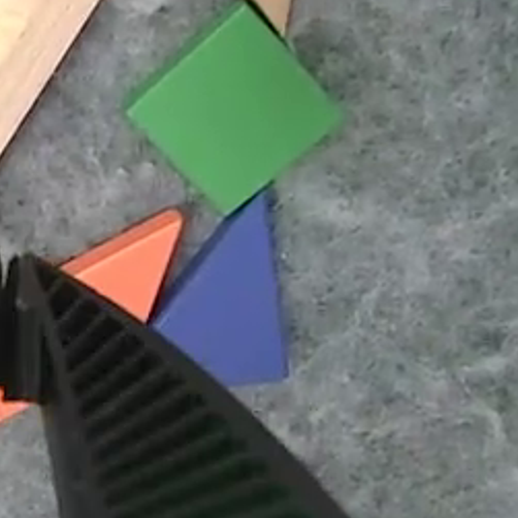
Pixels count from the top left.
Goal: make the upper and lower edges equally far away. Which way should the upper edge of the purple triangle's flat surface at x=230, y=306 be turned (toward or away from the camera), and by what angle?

turn it away from the camera by 23 deg

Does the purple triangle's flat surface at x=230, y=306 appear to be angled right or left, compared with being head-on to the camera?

right

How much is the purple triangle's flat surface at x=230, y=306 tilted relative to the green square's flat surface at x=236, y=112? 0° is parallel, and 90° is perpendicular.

5 deg

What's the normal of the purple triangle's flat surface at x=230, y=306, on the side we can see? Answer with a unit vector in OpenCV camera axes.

(0.24, 0.34, -0.91)

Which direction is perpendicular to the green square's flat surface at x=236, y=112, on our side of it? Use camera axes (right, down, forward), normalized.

(0.23, 0.42, -0.88)

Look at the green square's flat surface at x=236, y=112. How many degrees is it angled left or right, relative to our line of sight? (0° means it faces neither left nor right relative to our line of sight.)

right by 13 deg

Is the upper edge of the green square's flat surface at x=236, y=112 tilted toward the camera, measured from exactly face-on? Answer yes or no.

yes

